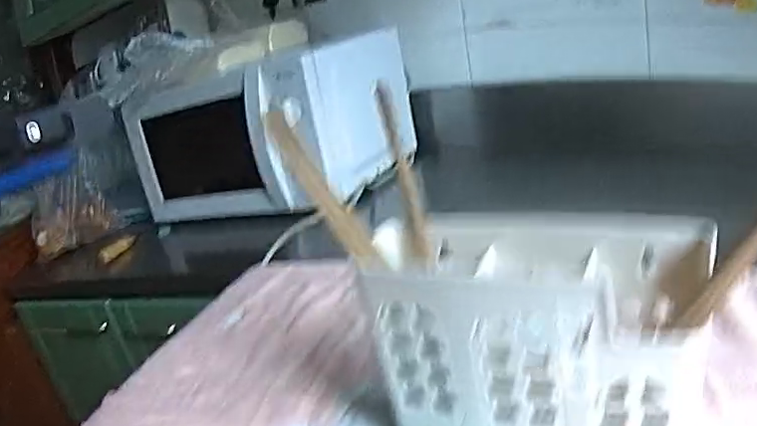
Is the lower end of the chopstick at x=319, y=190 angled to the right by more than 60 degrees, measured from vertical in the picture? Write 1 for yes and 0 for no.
0
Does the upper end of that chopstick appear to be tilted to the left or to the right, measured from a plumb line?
Left.
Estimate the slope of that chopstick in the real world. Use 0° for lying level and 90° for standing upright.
68 degrees.
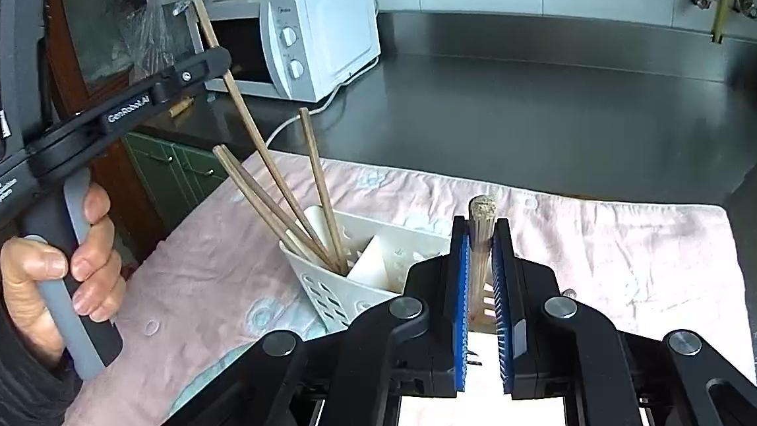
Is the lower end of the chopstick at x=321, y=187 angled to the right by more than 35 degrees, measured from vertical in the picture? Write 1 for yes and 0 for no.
0
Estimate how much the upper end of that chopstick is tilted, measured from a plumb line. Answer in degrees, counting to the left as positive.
-2
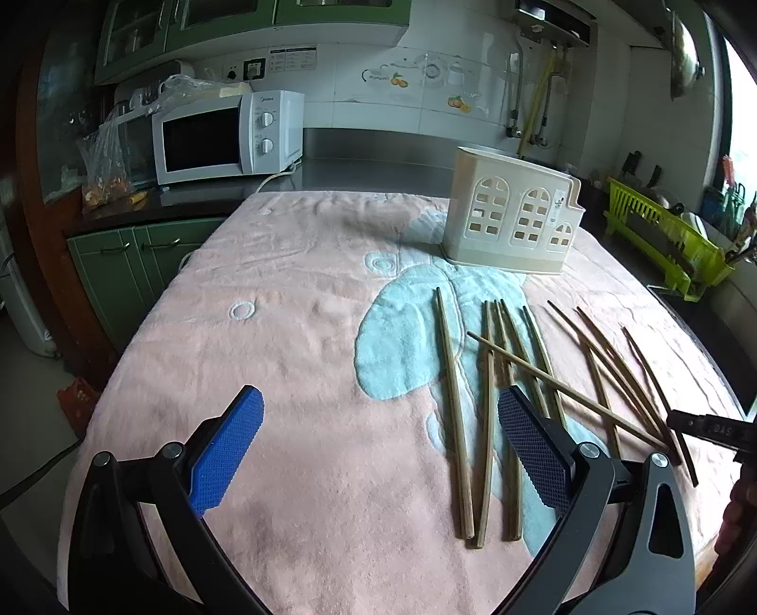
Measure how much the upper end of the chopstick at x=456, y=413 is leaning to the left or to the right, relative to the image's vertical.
Left by 7 degrees.
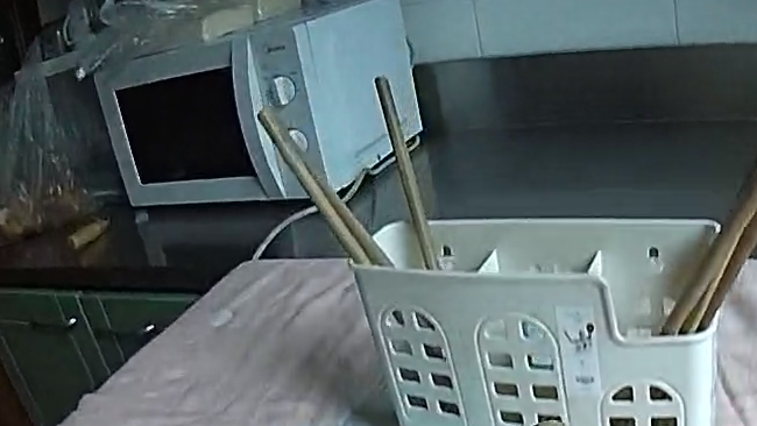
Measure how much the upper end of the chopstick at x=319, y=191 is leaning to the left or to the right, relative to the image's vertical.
Left by 37 degrees.
